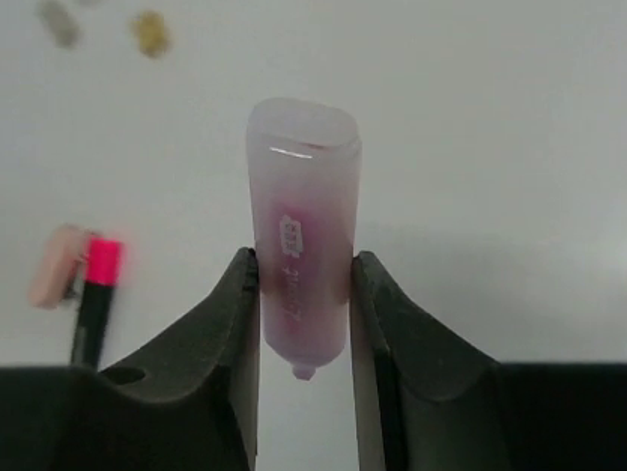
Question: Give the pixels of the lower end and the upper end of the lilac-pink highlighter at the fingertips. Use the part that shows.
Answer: (309, 379) and (298, 97)

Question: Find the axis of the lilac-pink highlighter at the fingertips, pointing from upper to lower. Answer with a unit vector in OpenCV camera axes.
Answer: (0.02, 0.76, 0.65)

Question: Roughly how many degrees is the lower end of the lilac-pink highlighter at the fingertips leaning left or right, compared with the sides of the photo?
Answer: Right by 2 degrees.

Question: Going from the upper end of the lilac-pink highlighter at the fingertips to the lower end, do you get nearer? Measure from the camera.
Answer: Nope.

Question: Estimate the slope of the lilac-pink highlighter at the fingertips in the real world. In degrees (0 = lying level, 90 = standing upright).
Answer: 42 degrees.

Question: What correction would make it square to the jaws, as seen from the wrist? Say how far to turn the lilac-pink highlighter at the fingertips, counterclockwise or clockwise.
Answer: Turn it clockwise by 1 degree.

